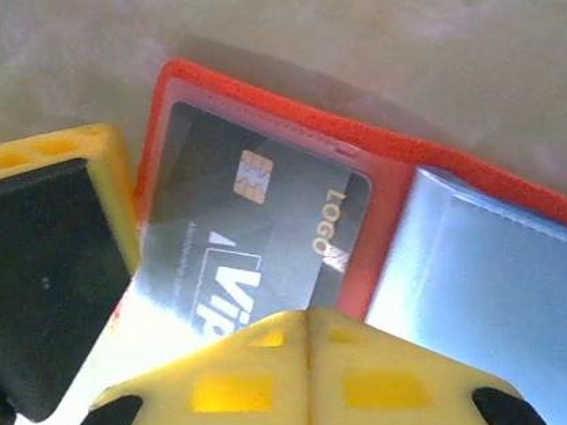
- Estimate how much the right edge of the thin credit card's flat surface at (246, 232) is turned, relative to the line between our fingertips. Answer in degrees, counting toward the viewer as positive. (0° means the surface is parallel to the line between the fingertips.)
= 26
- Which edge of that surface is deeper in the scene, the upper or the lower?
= lower
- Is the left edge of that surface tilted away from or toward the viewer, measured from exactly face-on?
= away
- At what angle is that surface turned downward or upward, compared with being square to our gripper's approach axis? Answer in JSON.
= {"direction": "up", "degrees": 16}
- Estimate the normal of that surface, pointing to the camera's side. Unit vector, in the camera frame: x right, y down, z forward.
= (-0.48, 0.28, -0.83)
